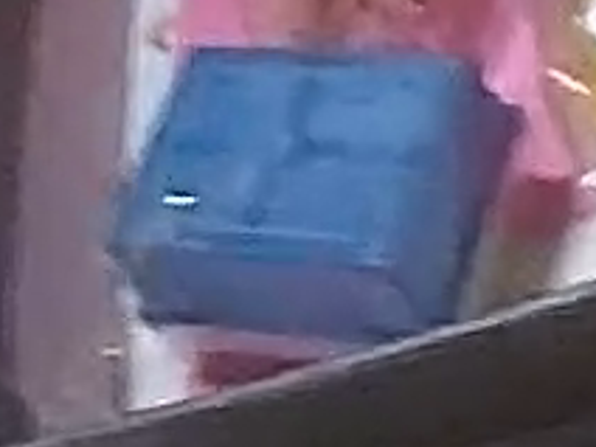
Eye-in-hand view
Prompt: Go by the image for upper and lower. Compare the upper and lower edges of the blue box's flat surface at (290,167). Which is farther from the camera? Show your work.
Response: Normal (right, down, forward): (-0.45, -0.52, -0.73)
Result: upper

